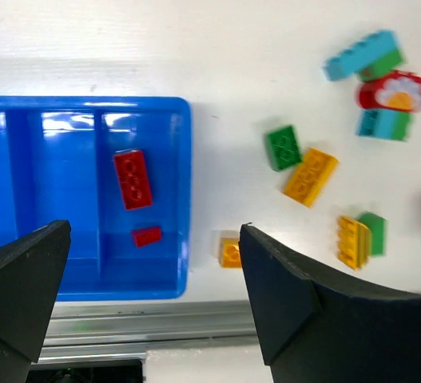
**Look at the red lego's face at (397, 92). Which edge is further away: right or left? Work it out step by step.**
Normal (right, down, forward): x=0.19, y=0.20, z=-0.96
Result: right

